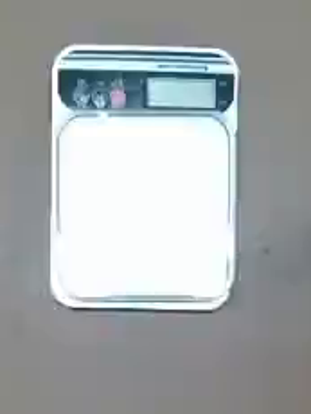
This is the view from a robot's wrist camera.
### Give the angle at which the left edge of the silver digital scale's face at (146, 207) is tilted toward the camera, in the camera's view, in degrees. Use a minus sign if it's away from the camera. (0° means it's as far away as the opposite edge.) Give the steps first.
Normal (right, down, forward): x=-0.01, y=-0.17, z=-0.99
Result: -1

